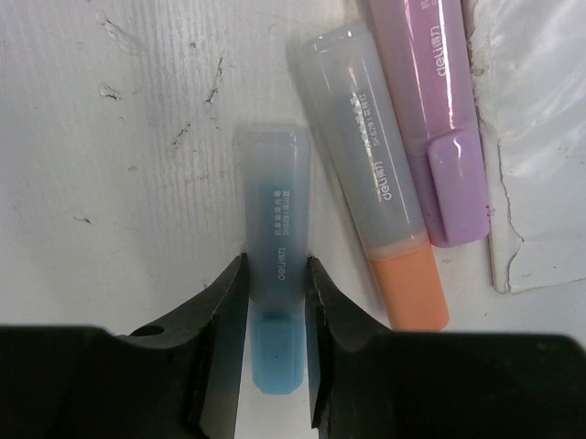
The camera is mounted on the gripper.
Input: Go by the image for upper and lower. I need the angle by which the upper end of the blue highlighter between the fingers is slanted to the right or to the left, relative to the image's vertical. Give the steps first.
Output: Ends: upper (278, 126); lower (277, 394)
Result: 0°
